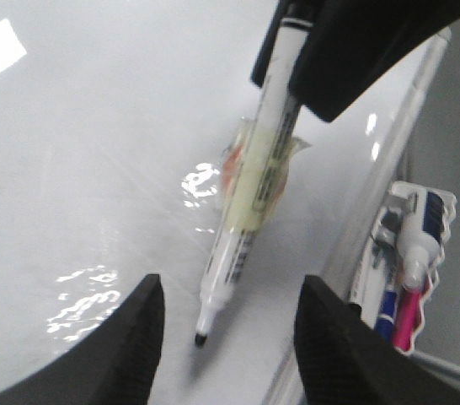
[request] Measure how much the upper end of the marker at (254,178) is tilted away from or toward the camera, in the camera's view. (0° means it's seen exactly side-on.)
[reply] 18 degrees toward
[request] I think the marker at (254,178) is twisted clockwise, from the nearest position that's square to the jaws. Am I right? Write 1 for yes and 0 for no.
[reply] 1
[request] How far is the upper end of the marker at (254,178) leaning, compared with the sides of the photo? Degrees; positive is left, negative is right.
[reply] -17
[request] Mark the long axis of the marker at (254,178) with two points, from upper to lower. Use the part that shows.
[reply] (308,4) and (201,347)
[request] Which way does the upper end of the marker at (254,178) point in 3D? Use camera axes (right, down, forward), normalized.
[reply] (0.27, -0.91, -0.32)
